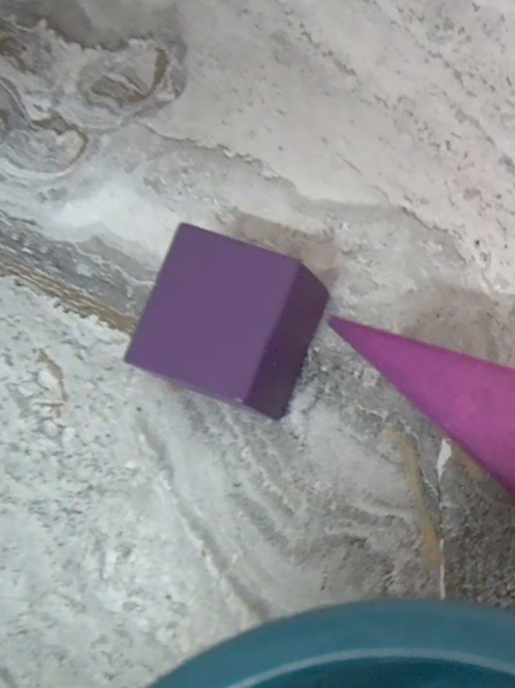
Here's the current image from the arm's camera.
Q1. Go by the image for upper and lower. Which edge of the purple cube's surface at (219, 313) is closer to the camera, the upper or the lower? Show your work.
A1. Normal (right, down, forward): (-0.45, -0.36, -0.82)
Result: Lower.

